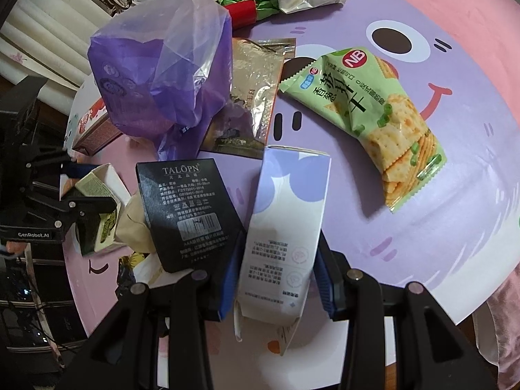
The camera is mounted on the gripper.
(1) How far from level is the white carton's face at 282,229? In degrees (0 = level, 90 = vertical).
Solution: 5 deg.
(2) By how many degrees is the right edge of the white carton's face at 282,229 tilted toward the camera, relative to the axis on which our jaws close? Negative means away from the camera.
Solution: 9
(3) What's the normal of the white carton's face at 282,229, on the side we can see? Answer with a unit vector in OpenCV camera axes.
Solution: (-0.23, -0.14, -0.96)
